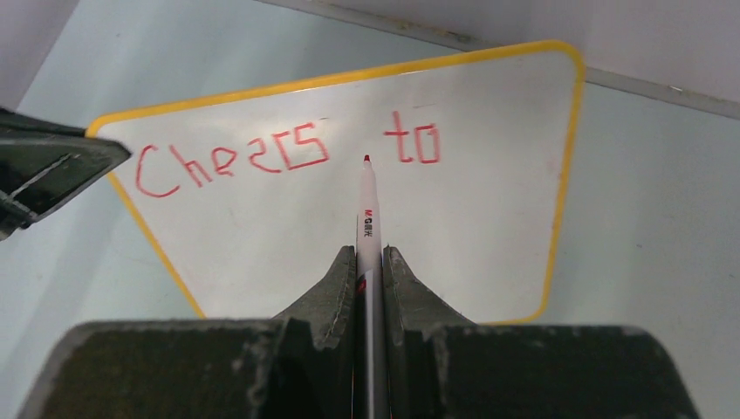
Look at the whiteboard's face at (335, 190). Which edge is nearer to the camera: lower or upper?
The upper edge.
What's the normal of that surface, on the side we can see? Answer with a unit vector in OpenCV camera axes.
[-0.01, 0.56, -0.83]
